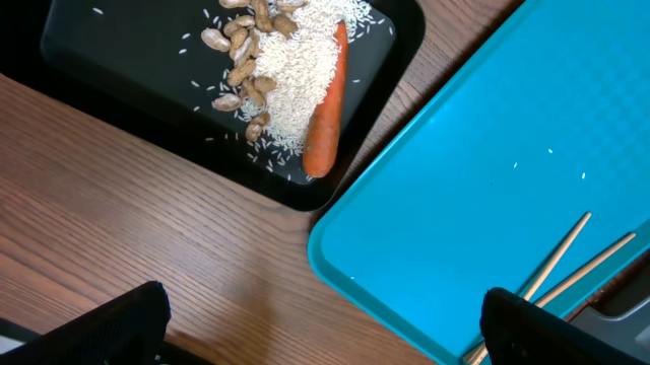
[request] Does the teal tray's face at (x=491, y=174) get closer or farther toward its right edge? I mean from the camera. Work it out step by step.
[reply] Normal (right, down, forward): x=0.09, y=0.32, z=-0.94
Result: farther
